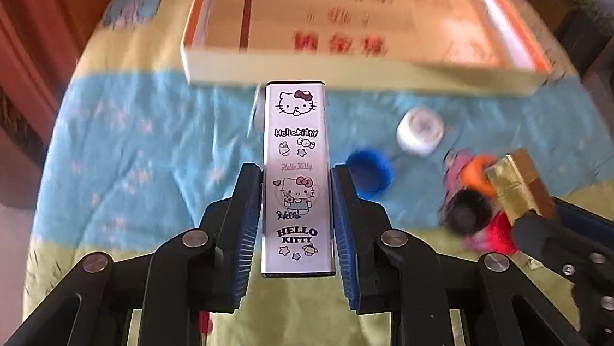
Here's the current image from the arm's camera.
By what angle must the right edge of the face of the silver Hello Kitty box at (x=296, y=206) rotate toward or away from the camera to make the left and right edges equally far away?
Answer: Turn it 1° toward the camera.
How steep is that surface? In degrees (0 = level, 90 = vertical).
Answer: 9°.
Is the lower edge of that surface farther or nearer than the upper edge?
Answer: Nearer.
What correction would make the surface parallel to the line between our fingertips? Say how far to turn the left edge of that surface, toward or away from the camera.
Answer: 0°.
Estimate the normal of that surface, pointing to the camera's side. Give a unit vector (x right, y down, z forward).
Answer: [0.04, -0.29, -0.96]
